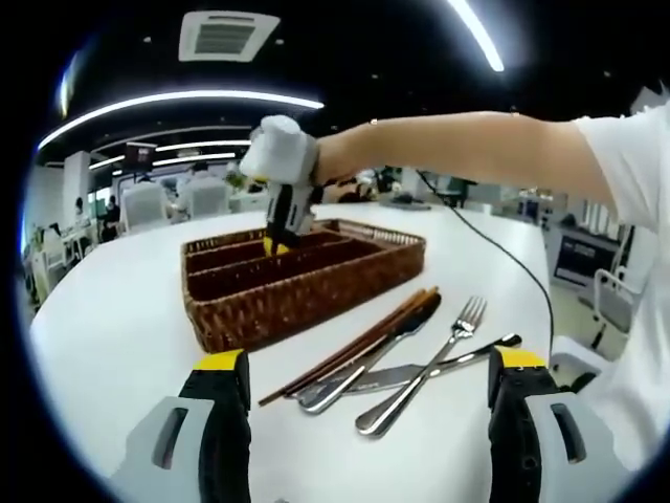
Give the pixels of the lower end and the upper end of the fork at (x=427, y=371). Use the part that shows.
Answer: (x=360, y=433) and (x=484, y=298)
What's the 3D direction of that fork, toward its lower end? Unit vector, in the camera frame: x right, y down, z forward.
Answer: (-0.77, 0.18, -0.61)
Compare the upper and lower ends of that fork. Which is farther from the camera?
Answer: Upper
